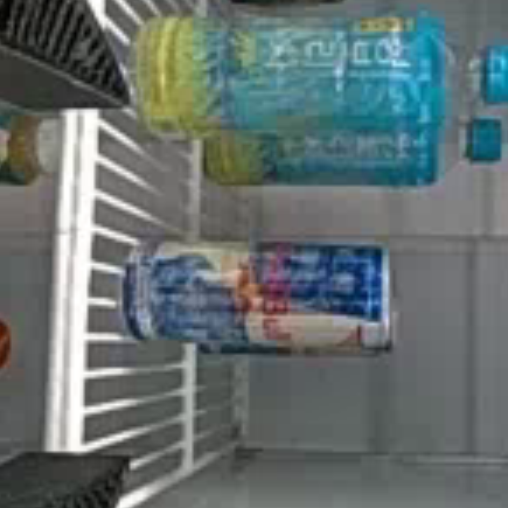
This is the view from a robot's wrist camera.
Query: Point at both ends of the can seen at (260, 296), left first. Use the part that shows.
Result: (122, 288) and (392, 303)
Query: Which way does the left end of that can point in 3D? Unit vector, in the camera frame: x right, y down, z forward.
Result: (-0.98, -0.05, 0.18)
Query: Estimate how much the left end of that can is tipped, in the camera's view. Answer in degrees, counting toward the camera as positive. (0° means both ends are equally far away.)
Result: -10
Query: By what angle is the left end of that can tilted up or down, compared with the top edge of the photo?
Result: up by 3°
